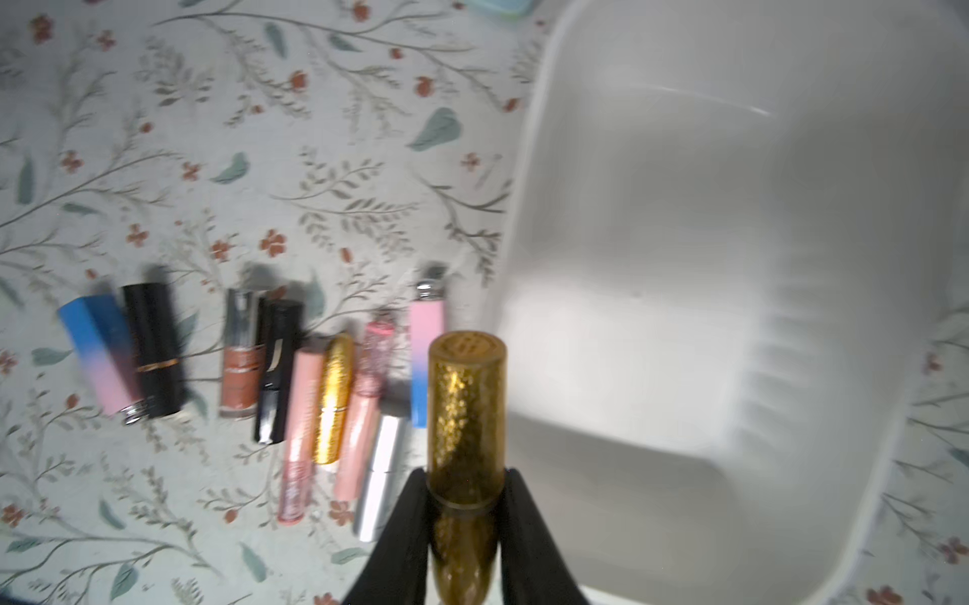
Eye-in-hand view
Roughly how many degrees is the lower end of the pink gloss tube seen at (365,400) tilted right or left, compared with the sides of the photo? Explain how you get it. Ends: lower (346,501); upper (382,313)
Result: left by 11°
